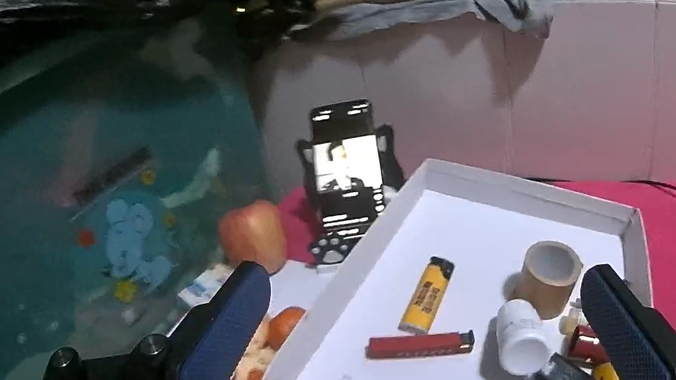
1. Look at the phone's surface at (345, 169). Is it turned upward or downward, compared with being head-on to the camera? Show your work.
Normal (right, down, forward): x=-0.20, y=-0.15, z=-0.97
Result: upward
